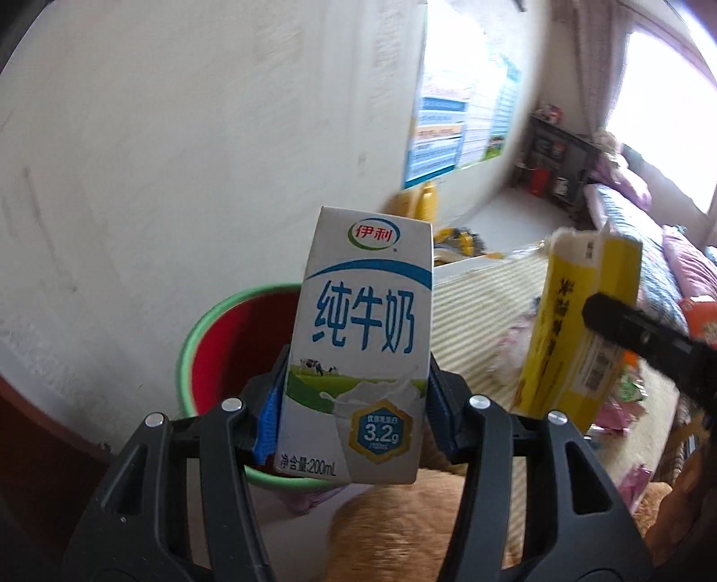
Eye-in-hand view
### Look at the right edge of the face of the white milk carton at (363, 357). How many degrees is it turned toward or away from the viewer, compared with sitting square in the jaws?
2° away

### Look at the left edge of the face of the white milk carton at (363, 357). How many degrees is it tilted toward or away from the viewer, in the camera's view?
5° toward

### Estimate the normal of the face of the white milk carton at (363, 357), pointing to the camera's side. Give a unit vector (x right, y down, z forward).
x=0.06, y=-0.32, z=-0.95

